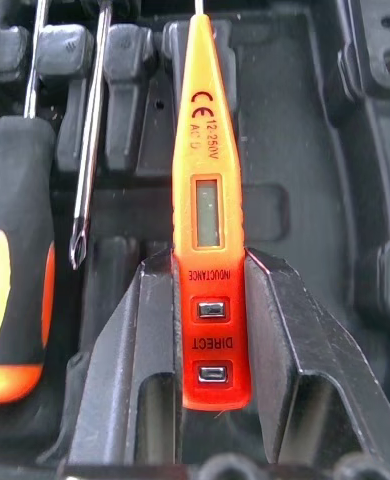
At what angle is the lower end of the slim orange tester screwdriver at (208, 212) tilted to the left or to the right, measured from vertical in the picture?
Right by 2°

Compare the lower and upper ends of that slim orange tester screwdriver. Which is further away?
Upper

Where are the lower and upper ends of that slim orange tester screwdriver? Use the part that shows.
(215, 410) and (199, 0)

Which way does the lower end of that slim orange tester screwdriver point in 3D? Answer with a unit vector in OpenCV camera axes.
(0.03, 0.97, -0.22)

